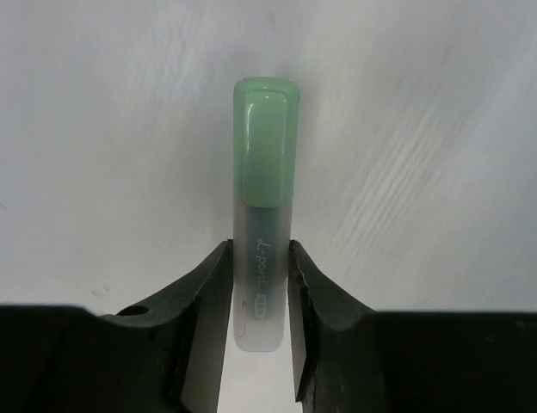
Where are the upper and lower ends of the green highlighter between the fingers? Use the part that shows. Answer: (264, 77) and (258, 350)
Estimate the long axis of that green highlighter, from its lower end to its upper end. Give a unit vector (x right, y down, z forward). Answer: x=0.03, y=-0.94, z=-0.33
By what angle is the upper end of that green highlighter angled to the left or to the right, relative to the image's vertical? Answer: 1° right
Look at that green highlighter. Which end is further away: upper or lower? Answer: lower
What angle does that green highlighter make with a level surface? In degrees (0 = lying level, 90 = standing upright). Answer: 3°
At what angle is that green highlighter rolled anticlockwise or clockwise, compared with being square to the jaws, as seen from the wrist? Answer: 2° clockwise
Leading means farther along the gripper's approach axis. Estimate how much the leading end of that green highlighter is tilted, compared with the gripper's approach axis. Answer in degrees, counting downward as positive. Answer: -59
